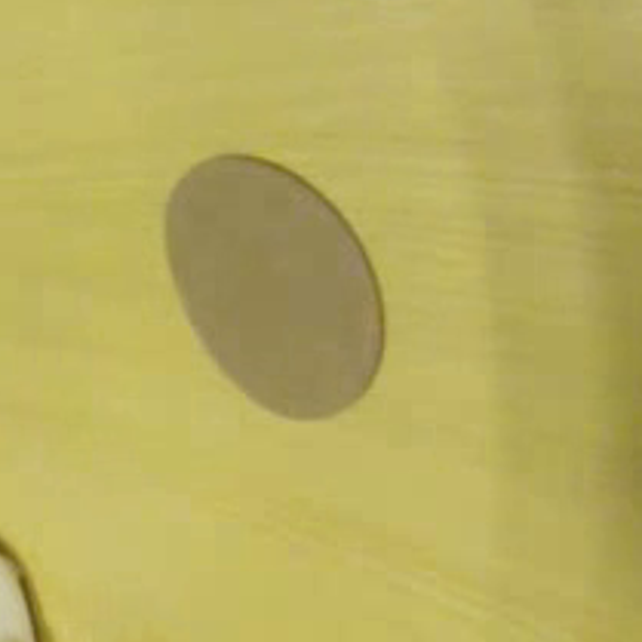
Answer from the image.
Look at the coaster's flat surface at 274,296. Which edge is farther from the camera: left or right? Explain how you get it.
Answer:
Normal (right, down, forward): (-0.62, 0.32, -0.71)
Result: left
